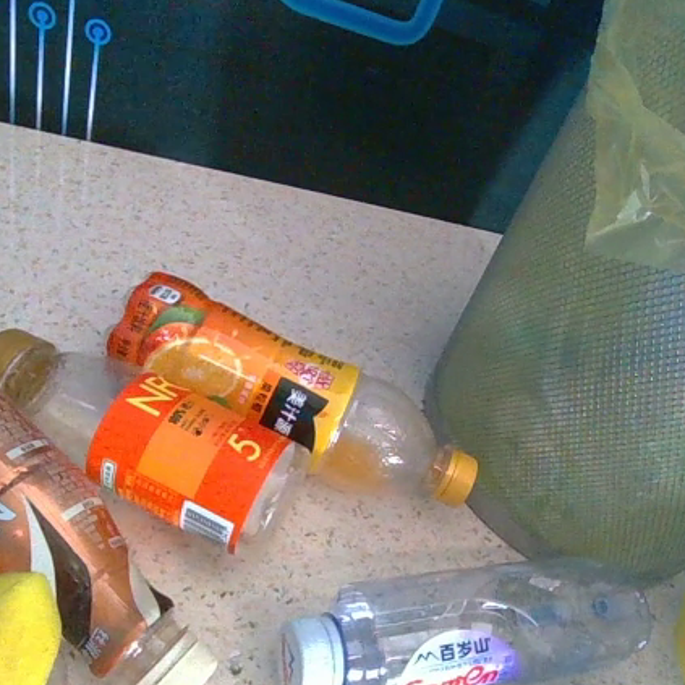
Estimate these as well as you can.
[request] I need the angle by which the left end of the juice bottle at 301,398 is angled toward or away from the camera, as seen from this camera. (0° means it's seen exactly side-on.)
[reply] toward the camera by 4 degrees
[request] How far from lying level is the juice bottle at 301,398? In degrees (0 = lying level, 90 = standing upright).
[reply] 6 degrees
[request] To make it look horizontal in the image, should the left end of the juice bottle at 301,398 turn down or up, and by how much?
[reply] turn it down by 29 degrees
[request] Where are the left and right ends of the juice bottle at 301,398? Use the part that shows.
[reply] 126,302 and 469,491
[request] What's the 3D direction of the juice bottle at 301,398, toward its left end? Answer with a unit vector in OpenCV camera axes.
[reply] x=-0.87, y=-0.49, z=-0.08
